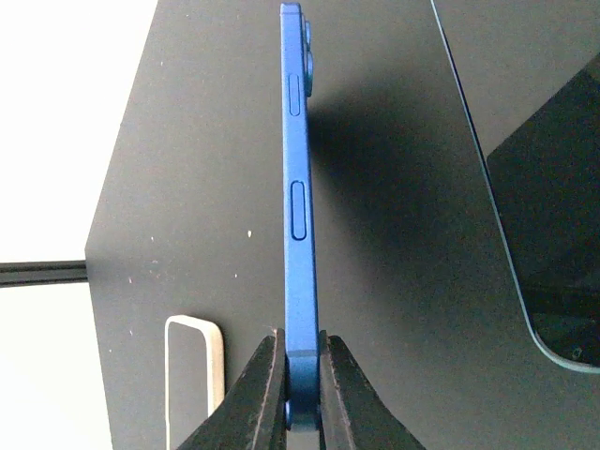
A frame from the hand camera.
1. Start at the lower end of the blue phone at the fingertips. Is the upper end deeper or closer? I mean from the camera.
deeper
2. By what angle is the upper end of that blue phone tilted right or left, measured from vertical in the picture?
1° left
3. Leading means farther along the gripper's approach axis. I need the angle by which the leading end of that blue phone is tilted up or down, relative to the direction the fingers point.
40° up
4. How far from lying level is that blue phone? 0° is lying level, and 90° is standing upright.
14°
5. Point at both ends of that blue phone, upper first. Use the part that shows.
(294, 3) and (304, 429)
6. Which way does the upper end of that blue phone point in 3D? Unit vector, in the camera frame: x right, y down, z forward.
(-0.02, -0.91, 0.42)
